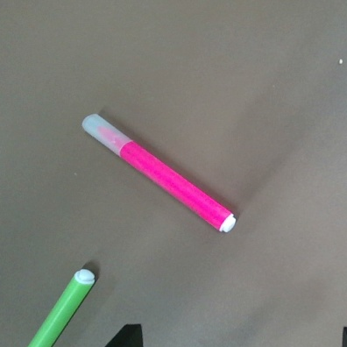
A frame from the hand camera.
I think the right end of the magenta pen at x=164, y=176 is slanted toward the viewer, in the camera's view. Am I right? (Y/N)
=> Y
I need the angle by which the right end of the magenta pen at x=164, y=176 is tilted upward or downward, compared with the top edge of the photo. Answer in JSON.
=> {"direction": "down", "degrees": 36}
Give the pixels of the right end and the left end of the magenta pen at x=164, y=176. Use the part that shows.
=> x=232, y=226 and x=84, y=118
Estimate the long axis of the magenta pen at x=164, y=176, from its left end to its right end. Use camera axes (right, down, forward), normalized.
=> x=0.76, y=0.57, z=-0.31
